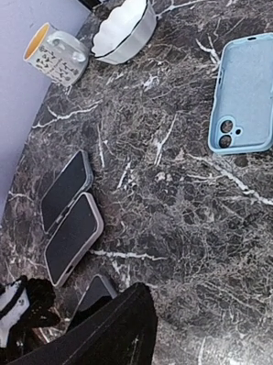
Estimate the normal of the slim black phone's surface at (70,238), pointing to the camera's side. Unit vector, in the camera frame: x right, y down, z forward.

[-0.72, -0.28, -0.64]

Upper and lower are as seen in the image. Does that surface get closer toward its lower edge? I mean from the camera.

yes

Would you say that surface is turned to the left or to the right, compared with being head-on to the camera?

to the left

